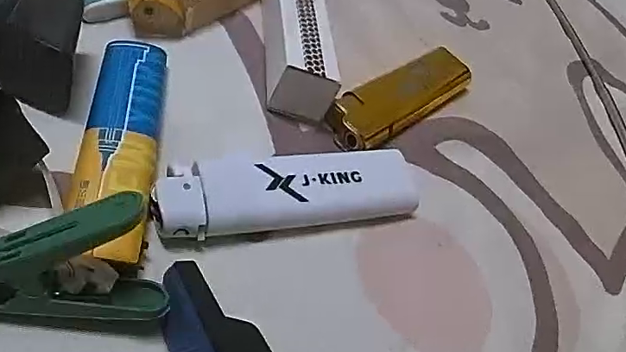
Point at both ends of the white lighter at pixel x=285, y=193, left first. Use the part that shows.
x=153, y=203 and x=416, y=179
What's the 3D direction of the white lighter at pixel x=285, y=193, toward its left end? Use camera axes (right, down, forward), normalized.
(-0.88, 0.06, -0.46)
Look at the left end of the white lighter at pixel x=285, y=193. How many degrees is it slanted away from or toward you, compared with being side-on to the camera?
26° toward
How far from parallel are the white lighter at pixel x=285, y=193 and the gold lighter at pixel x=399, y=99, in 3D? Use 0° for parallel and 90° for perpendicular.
23°
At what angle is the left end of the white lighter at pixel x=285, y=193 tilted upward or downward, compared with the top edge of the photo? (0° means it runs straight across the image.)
5° down
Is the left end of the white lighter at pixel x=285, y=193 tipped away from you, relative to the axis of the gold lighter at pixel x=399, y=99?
yes
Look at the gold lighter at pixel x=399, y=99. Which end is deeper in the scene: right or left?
right
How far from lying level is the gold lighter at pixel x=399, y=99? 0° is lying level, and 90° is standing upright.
1°
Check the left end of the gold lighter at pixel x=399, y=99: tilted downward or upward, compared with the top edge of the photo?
down
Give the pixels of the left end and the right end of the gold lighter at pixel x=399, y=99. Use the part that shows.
x=332, y=136 and x=464, y=59
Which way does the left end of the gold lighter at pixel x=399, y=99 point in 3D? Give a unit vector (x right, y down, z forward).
(-0.69, 0.37, -0.62)
